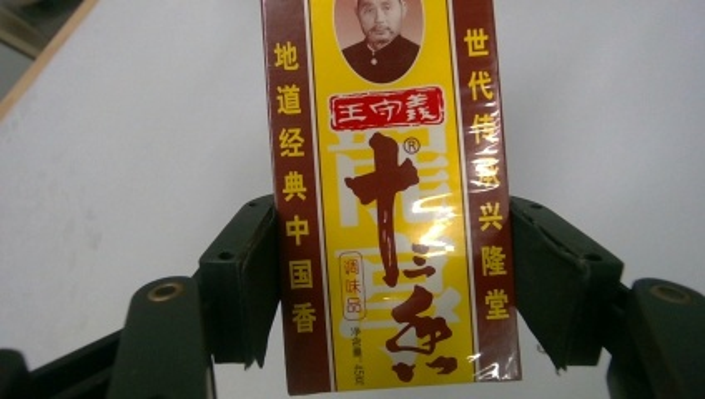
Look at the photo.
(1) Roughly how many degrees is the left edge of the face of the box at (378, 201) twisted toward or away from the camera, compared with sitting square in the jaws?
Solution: 0°
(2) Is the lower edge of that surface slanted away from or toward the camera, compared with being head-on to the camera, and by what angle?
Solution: 2° away from the camera
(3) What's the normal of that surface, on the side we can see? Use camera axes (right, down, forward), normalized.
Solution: [-0.01, 0.02, -1.00]
